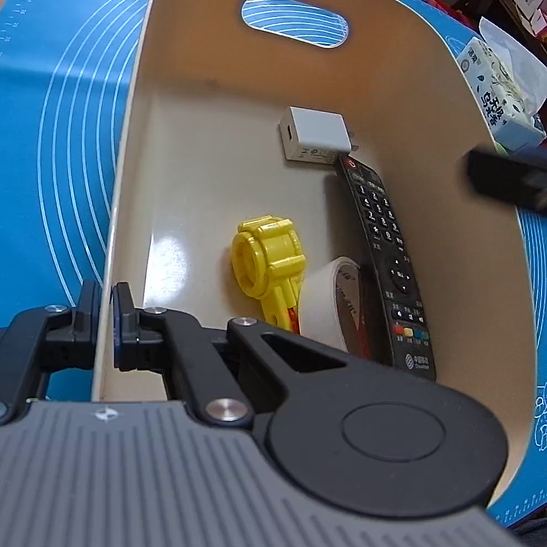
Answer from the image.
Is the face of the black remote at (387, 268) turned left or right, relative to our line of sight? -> Right
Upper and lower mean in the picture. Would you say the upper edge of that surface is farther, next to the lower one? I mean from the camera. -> Yes
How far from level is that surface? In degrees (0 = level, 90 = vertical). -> 16°
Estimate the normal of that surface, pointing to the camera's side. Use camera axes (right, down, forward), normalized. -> [0.55, -0.46, -0.69]
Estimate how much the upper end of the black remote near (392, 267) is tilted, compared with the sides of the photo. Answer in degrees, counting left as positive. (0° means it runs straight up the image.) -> 15
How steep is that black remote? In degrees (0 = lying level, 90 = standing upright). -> 11°
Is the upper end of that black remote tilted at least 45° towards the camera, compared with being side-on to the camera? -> No
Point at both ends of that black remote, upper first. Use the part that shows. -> (352, 151) and (416, 386)
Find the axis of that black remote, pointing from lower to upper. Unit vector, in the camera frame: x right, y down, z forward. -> [-0.12, -0.87, 0.48]
